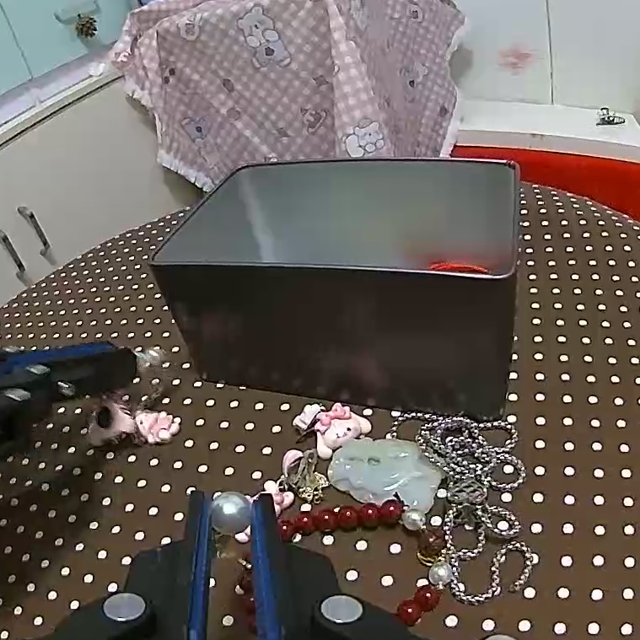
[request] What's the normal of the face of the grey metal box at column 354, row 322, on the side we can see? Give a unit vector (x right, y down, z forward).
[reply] (-0.33, 0.63, -0.71)
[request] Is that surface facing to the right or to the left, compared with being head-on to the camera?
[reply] left
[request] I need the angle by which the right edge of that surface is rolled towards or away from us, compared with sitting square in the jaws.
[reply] towards by 26°
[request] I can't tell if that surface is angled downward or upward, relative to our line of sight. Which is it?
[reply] down
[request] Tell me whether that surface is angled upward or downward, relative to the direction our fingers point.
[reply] down
